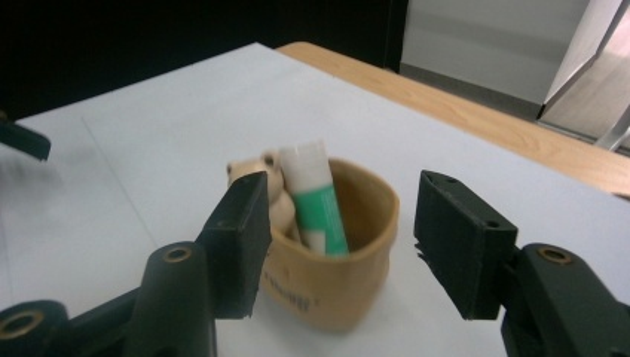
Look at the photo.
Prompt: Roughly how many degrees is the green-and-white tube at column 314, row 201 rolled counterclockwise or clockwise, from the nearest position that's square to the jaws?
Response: CCW by 16 degrees

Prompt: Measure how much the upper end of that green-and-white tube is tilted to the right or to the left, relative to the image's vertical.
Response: left by 16 degrees

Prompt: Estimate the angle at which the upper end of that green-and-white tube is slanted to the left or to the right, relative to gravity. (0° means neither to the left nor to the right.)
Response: left by 13 degrees

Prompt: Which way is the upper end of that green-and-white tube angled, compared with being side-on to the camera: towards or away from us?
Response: towards

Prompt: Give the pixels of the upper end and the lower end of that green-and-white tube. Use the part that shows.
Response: column 298, row 144 and column 331, row 259

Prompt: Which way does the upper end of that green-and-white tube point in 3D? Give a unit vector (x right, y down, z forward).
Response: x=-0.27, y=-0.95, z=-0.17

